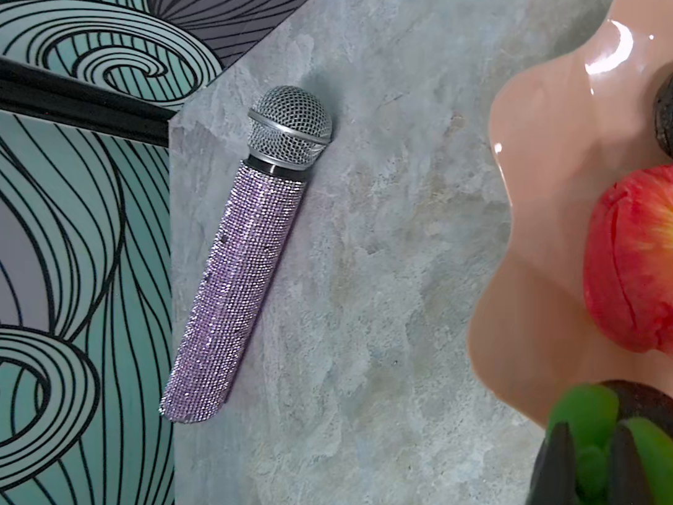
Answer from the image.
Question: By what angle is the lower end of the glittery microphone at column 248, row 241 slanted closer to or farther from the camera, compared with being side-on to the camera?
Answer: 22 degrees farther

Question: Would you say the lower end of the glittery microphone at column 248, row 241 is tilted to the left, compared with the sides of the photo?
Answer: Yes

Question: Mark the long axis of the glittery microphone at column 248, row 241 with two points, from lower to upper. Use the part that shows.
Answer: column 183, row 422 and column 304, row 90

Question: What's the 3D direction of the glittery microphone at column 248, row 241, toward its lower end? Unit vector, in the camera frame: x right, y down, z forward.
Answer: [-0.29, 0.90, 0.33]

